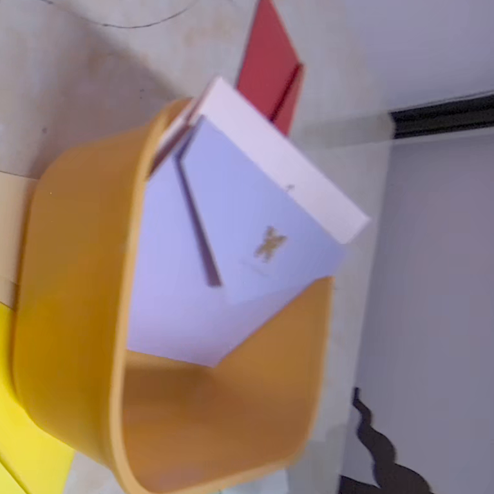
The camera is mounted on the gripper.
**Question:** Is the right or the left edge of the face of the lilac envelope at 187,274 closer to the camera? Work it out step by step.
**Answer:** Normal (right, down, forward): (0.68, 0.64, -0.36)
Result: left

